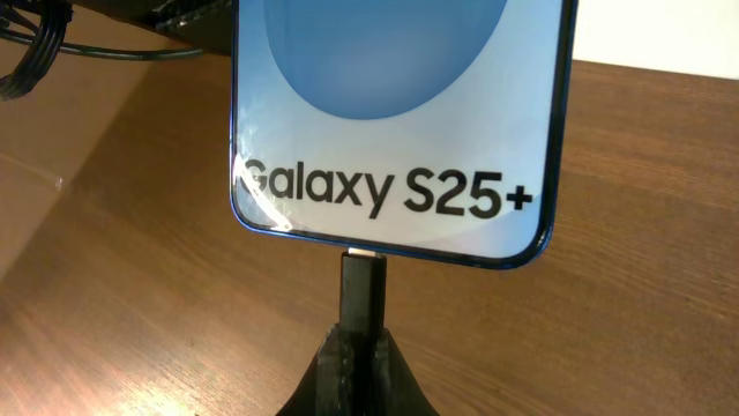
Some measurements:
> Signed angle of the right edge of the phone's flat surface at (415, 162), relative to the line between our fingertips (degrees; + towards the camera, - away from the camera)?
20
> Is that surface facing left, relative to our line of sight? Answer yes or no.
yes
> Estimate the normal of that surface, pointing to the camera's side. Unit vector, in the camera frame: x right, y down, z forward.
x=-0.35, y=0.12, z=-0.93
